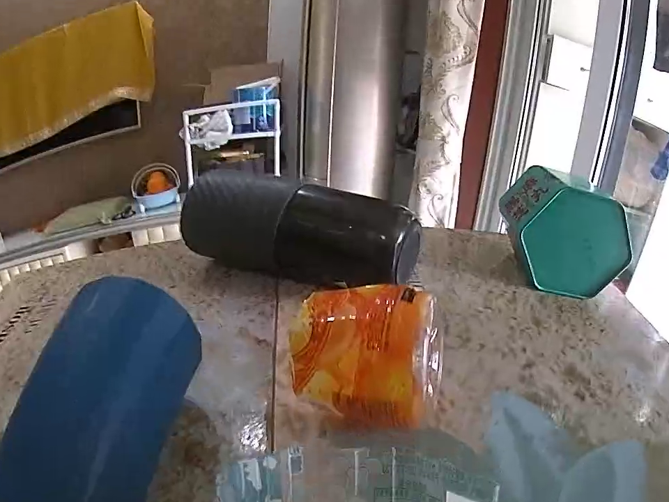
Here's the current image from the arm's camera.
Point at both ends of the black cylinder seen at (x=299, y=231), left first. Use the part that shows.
(x=179, y=212) and (x=417, y=259)
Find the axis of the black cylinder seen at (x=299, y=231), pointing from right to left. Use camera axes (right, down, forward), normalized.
(-0.92, -0.23, 0.33)
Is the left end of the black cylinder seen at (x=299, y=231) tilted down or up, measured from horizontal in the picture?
up
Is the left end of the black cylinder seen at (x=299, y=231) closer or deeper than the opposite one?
deeper
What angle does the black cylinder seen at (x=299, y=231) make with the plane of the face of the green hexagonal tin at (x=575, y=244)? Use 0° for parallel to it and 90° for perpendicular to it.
15°
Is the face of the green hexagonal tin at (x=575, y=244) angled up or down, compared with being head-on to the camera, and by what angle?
23° down
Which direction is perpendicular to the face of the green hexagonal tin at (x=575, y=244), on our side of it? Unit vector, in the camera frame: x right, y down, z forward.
(-0.13, 0.38, -0.92)
